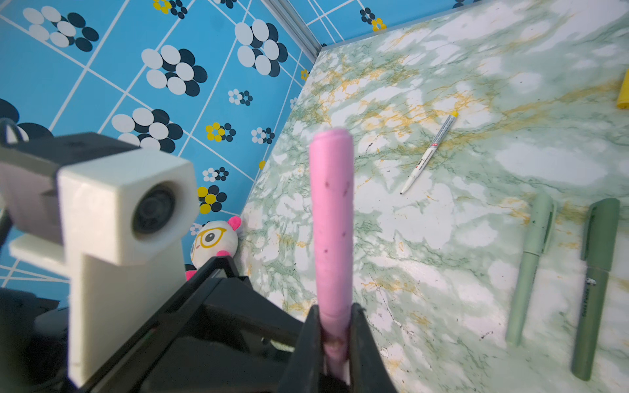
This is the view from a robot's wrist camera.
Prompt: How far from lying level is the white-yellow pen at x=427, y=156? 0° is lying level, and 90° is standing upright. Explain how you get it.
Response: Ends: lower x=401, y=195; upper x=456, y=111
Axis, upper to lower (right, down, forward): x=-0.54, y=0.83, z=0.15
Up: x=-0.66, y=-0.35, z=-0.66
Result: 2°

